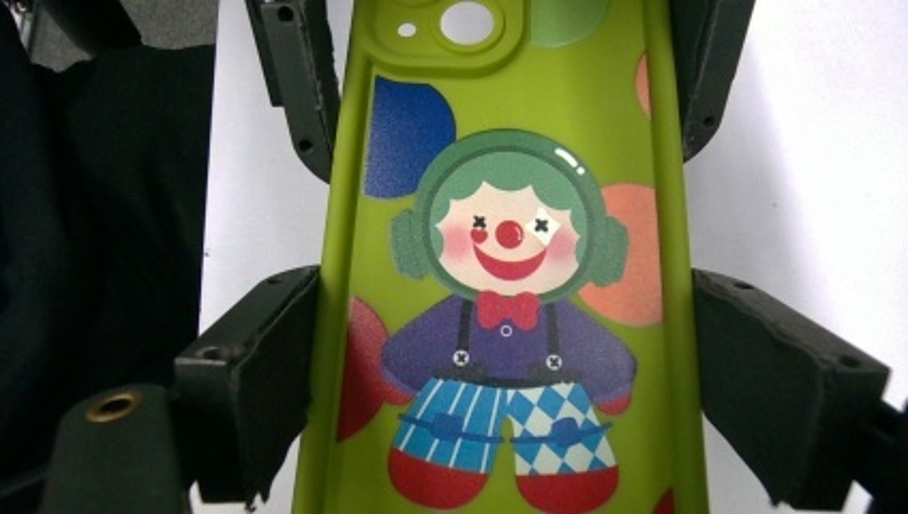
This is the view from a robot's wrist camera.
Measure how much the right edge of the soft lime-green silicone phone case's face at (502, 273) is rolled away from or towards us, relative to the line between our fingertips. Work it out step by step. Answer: Normal (right, down, forward): (-0.02, -0.24, -0.97)
Line between the fingertips: (1.00, 0.01, 0.01)
Result: 1° towards us.
